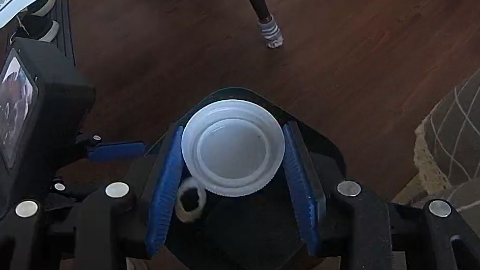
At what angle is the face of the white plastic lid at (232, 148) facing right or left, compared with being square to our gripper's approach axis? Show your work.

Normal (right, down, forward): (-0.04, -0.16, -0.99)
Fingers: (-0.02, -0.51, 0.86)
Result: Left by 5°.

